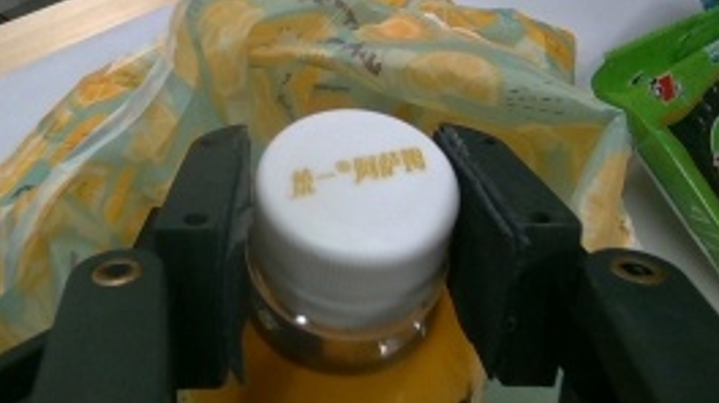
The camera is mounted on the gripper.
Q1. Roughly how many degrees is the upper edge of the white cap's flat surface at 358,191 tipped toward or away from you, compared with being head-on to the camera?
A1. away from me by 39°

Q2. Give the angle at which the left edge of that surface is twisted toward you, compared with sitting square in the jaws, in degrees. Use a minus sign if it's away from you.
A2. 1

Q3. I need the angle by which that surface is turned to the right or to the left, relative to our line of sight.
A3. to the right by 8°

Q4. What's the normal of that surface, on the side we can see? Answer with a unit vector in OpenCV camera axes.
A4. x=0.11, y=-0.61, z=-0.78

